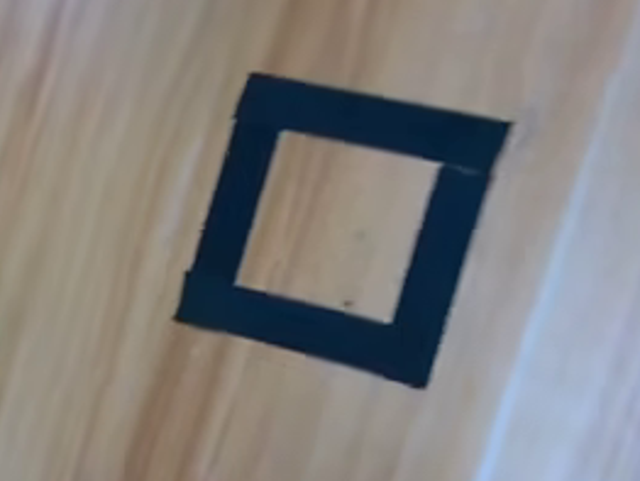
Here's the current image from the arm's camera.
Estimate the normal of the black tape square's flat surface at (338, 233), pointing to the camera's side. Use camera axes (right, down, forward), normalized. (-0.13, -0.24, -0.96)
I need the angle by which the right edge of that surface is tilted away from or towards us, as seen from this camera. Towards by 7 degrees
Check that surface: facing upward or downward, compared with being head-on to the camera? Up
